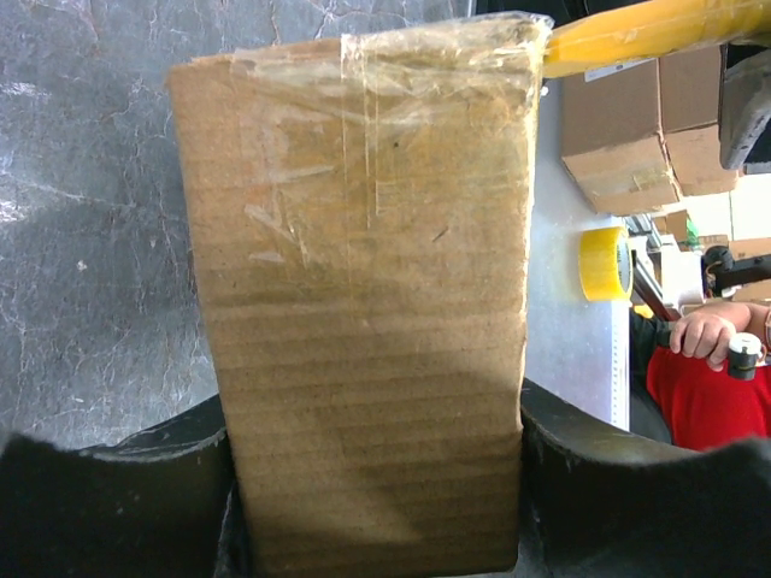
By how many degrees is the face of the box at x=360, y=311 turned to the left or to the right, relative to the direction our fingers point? To the right by 4 degrees.
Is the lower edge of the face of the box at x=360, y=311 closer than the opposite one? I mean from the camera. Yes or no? No.
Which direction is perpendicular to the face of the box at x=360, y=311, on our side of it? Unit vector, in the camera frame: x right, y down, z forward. [0.03, 0.23, -0.97]
